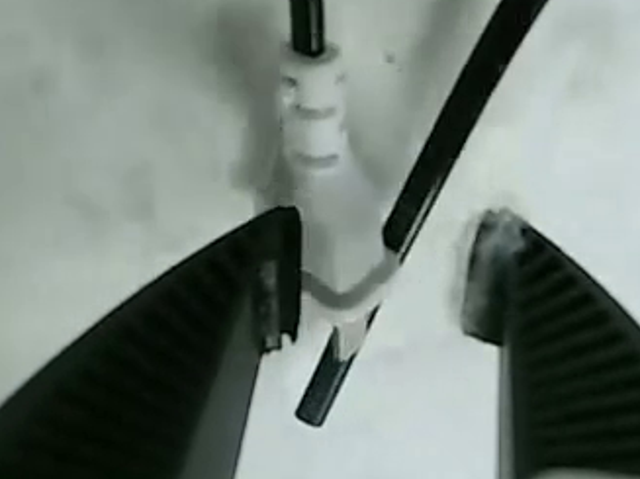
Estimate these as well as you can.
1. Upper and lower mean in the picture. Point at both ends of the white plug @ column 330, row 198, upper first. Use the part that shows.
column 298, row 49 and column 364, row 353
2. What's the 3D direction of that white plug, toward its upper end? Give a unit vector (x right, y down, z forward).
x=-0.20, y=-0.91, z=-0.35
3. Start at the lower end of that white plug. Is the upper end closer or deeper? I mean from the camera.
Closer.
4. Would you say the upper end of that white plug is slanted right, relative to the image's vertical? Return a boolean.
False
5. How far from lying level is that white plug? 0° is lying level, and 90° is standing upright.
17 degrees.
